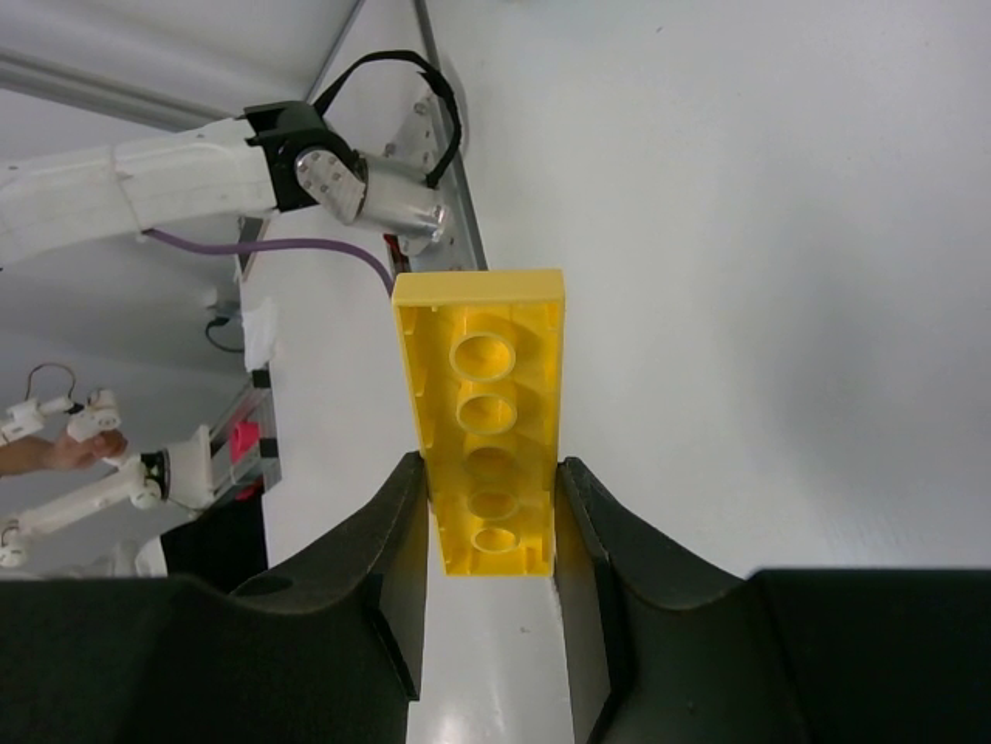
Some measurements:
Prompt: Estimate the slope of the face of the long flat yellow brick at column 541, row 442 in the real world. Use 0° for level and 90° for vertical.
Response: 59 deg

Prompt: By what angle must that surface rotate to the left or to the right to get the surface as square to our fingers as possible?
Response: turn it 3 deg right

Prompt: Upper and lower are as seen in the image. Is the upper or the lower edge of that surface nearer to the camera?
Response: upper

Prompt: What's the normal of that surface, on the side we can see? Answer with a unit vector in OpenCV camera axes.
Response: (-0.06, 0.61, -0.79)

